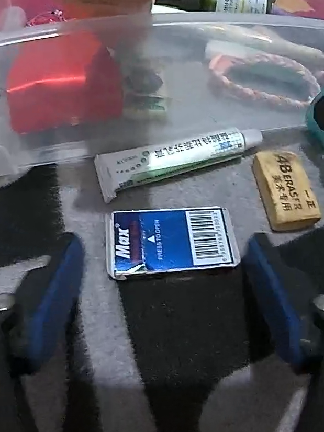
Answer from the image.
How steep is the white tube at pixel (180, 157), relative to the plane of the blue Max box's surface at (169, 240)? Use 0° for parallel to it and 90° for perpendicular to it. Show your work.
Ends: right (263, 136); left (97, 178)
Axis, left to right (right, down, forward): [0.95, -0.27, 0.18]
Other normal: [0.07, -0.49, -0.87]
Result: 3 deg
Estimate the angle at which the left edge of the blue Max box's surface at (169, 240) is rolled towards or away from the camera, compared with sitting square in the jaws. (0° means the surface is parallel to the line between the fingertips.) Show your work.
Normal (right, down, forward): [0.07, -0.49, -0.87]
Line between the fingertips: [1.00, 0.01, 0.00]
Result: towards by 4 deg
